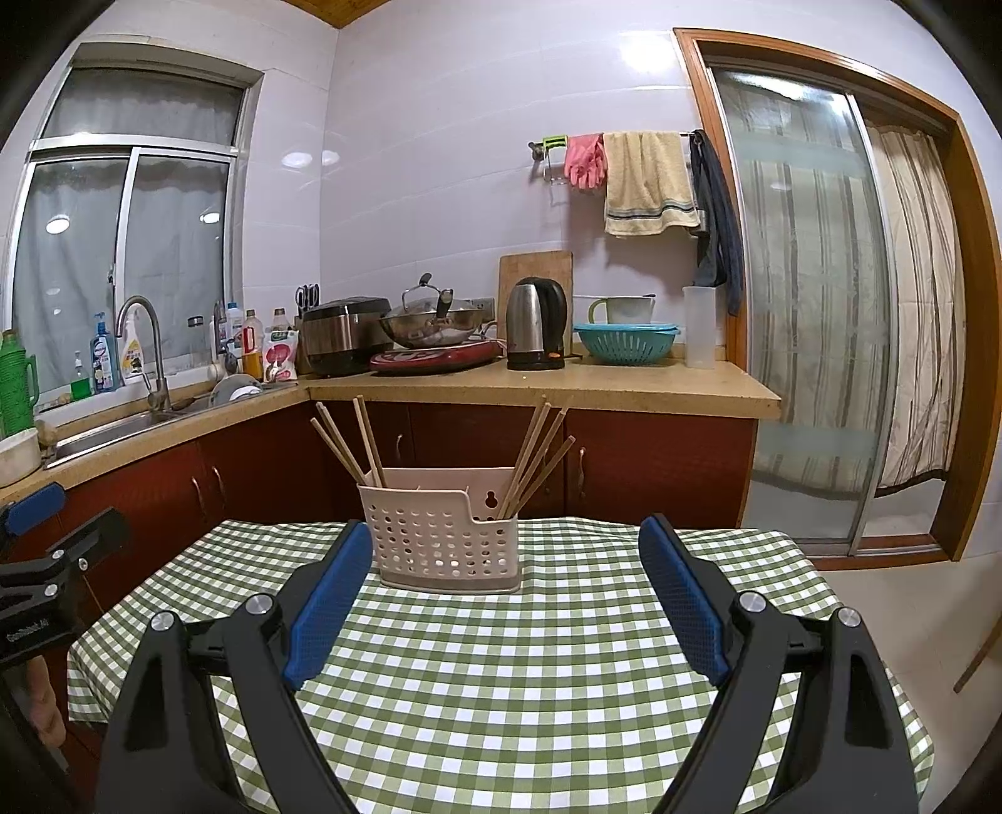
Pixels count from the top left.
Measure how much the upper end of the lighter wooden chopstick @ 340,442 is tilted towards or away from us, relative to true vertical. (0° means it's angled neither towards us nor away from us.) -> Towards by 1 deg.
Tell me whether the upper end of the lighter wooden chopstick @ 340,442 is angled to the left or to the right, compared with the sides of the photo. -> Left.
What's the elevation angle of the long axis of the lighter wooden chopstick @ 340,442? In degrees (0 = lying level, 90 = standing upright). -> 70 deg.
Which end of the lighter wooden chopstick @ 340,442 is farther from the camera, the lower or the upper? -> Lower.
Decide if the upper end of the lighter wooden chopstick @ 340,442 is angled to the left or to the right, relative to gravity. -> Left.
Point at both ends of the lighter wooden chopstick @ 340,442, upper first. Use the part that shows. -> 318,401 and 364,482
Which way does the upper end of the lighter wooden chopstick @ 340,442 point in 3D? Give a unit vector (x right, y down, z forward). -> x=-0.35, y=-0.87, z=-0.35
